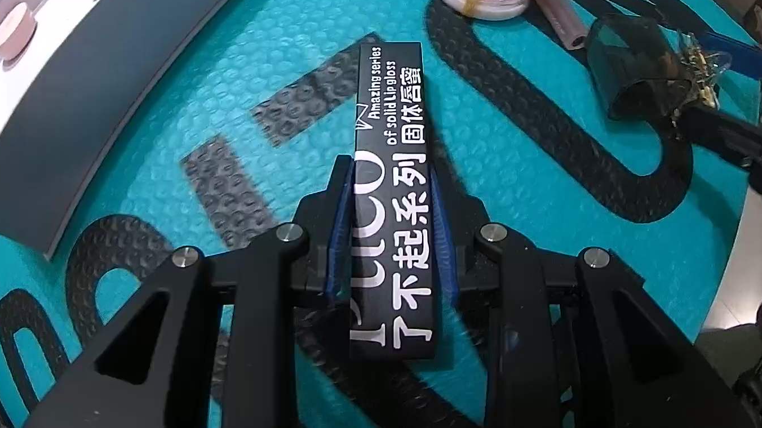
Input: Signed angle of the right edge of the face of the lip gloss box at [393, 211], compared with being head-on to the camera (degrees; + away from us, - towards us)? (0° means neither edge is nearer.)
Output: -1
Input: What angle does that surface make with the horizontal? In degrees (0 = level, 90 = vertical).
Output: 3 degrees
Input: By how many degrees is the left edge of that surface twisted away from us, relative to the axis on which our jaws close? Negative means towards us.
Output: 3
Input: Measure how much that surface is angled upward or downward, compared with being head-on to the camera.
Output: 13 degrees up
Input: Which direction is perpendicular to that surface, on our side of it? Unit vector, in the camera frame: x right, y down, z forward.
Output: x=-0.05, y=-0.22, z=-0.98
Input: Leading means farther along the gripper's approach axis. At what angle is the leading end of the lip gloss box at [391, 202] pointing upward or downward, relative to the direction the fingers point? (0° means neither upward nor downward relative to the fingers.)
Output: 39 degrees up
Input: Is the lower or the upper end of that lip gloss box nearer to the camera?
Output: lower
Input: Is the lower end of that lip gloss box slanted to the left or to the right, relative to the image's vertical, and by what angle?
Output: 0 degrees
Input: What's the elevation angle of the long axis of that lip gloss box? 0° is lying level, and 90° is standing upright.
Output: 1 degree
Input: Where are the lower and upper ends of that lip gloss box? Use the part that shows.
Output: [391, 359] and [390, 41]
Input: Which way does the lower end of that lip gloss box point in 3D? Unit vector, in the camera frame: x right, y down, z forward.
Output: x=-0.01, y=0.98, z=-0.22
